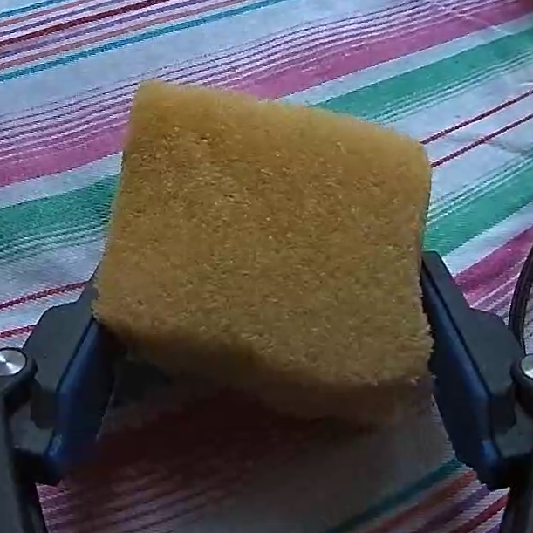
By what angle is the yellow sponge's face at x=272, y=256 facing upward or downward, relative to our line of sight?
14° upward
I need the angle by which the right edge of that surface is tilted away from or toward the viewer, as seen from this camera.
3° away from the viewer
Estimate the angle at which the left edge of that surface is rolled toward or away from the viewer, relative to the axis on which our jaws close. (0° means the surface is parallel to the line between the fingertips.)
2° toward the viewer
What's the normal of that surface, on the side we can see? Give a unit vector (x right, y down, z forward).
(0.04, -0.22, -0.97)
